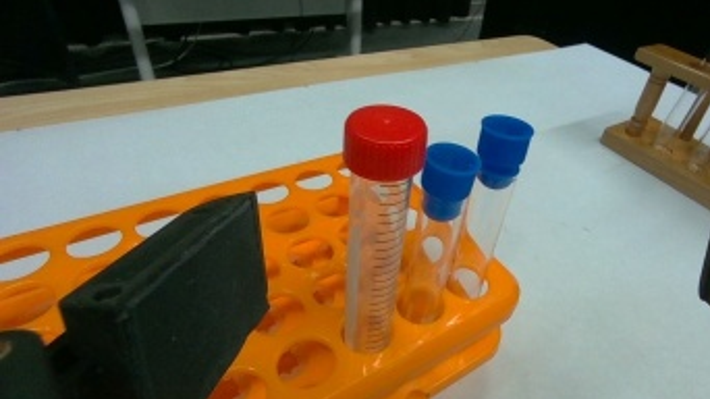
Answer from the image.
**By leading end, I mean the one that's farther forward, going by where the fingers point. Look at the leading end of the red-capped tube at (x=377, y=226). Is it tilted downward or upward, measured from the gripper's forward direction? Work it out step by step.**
Ends: lower (x=367, y=352); upper (x=387, y=104)
Axis, upper to lower (right, down, forward): x=-0.03, y=0.79, z=0.61
Fingers: x=0.18, y=-0.31, z=0.93
Result: Downward

